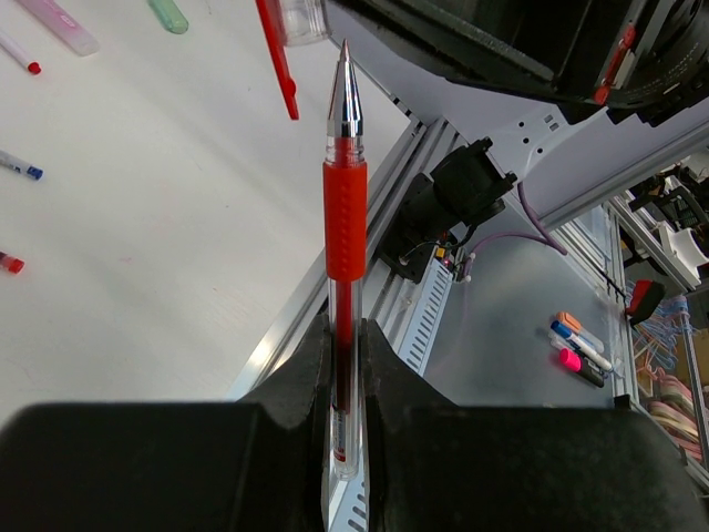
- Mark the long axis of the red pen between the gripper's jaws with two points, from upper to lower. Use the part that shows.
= [345, 41] and [346, 479]
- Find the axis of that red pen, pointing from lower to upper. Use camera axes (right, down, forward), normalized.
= x=0.01, y=-0.91, z=-0.41
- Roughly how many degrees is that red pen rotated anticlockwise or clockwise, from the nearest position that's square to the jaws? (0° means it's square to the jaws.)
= 0°.
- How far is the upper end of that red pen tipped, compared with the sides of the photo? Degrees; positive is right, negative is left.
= 0
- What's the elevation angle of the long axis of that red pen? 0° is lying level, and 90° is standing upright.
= 44°.
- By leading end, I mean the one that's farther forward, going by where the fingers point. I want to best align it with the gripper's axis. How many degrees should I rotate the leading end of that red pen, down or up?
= Turn it 65° down.
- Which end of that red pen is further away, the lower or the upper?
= Lower.
